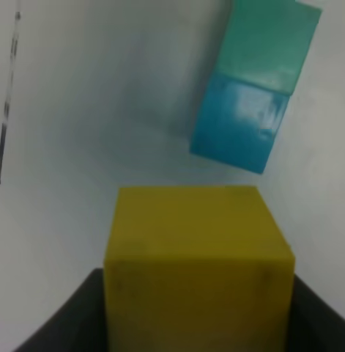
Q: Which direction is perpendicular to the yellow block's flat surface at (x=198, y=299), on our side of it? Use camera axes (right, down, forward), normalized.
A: x=0.04, y=0.26, z=-0.96
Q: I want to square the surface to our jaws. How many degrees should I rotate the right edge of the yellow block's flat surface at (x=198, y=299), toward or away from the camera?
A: turn it toward the camera by 3 degrees
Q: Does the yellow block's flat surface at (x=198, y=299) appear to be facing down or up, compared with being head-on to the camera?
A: down
